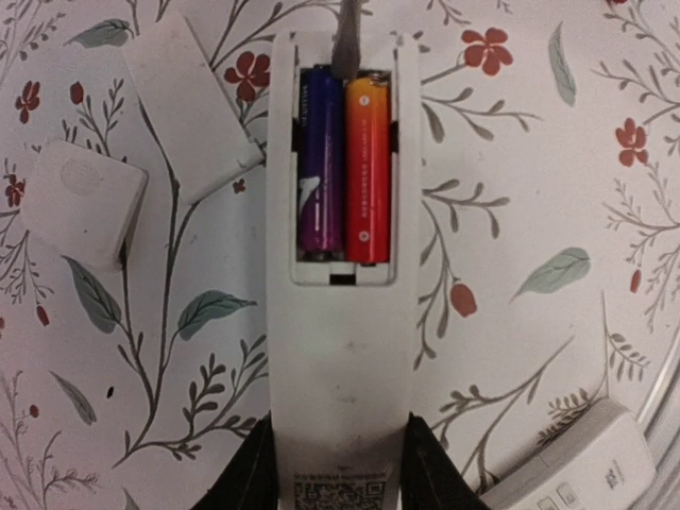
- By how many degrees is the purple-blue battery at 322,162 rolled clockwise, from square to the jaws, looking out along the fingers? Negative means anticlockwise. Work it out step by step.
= Ends: upper 322,66; lower 323,258
Axis, lower to upper (right, down, forward): [-0.01, -1.00, -0.08]
Fingers: [0.00, -0.44, 0.90]
Result: 0
